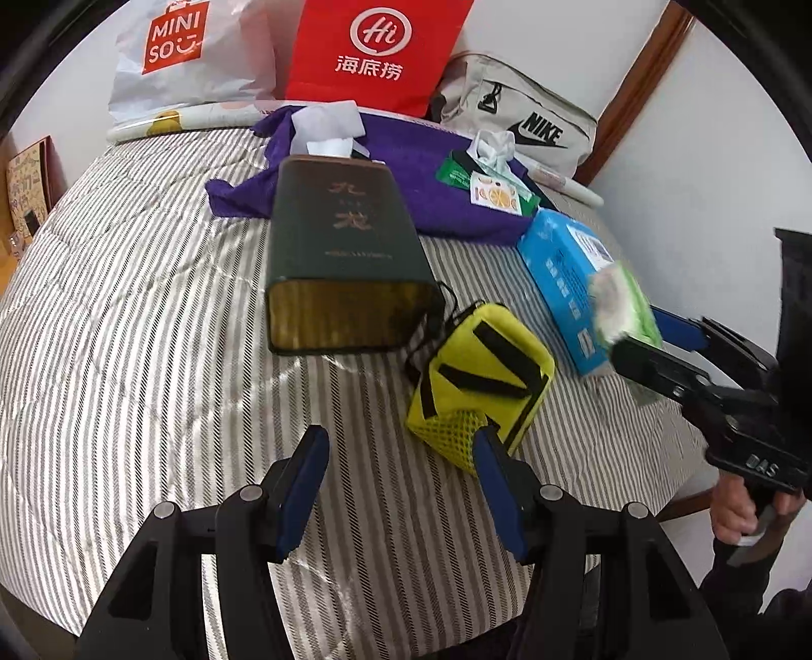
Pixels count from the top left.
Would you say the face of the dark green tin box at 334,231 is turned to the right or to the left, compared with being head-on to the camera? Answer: to the right
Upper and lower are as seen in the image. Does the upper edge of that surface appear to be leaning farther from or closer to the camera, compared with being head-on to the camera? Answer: farther from the camera
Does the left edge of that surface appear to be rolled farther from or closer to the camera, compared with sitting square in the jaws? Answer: closer to the camera
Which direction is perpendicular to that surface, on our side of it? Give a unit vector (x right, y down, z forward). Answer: (0.30, -0.55, -0.78)
